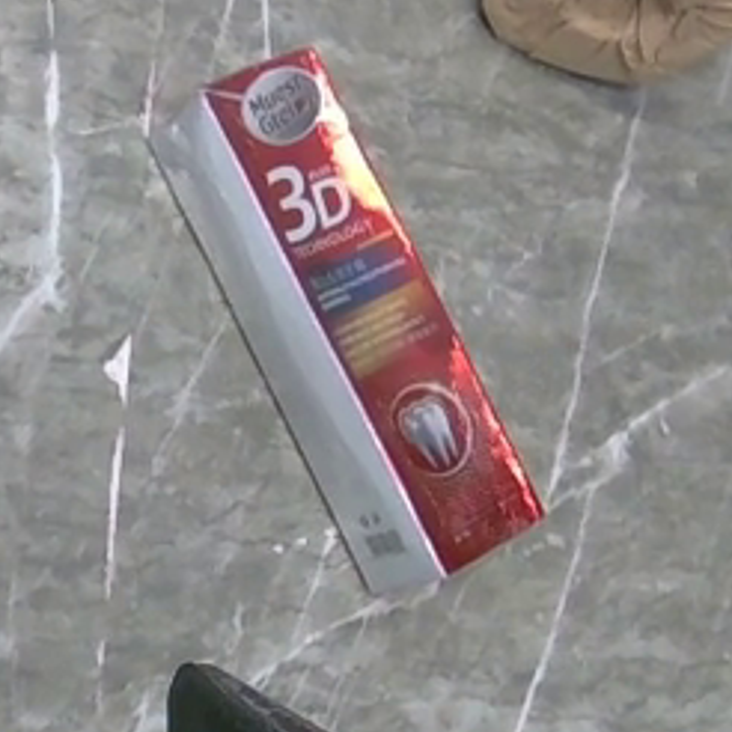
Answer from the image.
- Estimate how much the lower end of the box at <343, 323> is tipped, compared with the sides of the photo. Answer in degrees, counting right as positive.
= 26
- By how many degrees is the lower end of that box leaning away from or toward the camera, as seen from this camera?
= Toward the camera by 3 degrees.
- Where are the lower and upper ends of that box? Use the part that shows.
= <463, 569> and <222, 78>
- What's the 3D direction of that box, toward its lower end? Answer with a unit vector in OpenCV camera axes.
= [0.43, 0.90, 0.00]
